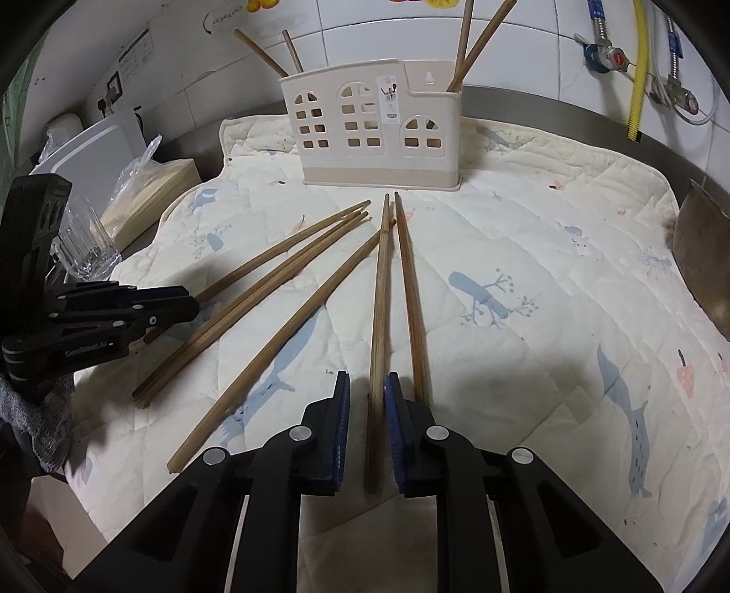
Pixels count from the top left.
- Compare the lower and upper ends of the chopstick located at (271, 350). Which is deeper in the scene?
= The upper end
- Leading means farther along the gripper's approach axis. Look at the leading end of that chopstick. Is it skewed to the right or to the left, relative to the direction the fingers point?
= To the right
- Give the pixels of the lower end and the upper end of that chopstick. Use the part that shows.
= (171, 473) and (381, 231)
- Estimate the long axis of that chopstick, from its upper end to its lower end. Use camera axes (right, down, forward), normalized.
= [-0.52, 0.65, -0.56]
